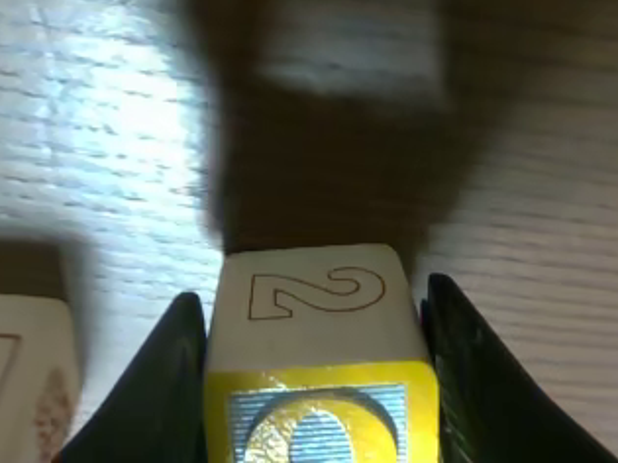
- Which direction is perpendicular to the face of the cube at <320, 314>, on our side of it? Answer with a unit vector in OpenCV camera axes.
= (-0.05, -0.89, -0.45)
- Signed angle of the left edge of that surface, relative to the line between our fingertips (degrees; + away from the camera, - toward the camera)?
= 4
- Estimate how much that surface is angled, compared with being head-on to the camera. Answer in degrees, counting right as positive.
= -5
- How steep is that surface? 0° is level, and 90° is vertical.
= 75 degrees
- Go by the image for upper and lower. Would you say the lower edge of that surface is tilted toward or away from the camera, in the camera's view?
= Toward
